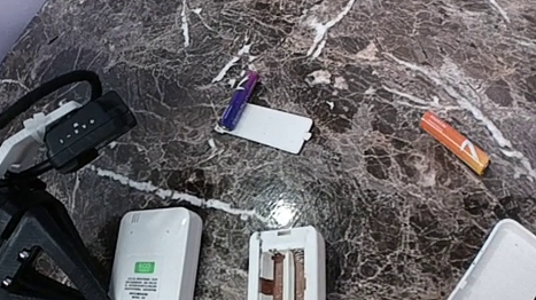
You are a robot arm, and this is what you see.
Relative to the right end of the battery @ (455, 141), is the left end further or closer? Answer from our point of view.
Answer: Further
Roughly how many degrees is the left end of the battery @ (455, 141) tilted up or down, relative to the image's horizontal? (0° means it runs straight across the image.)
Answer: 39° up
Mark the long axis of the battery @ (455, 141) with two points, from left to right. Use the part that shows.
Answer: (423, 117) and (486, 167)
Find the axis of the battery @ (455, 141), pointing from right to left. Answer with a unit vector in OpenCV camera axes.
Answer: [-0.59, -0.55, 0.59]
